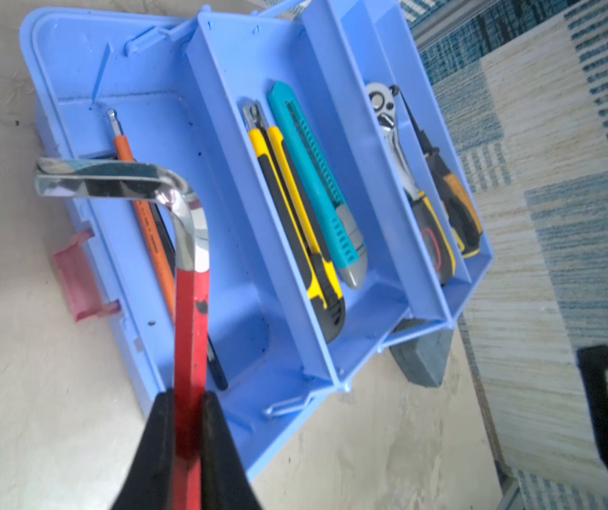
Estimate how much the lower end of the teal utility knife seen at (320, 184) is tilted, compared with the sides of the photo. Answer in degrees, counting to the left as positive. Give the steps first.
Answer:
Ends: lower (366, 286); upper (274, 83)
Result: -24
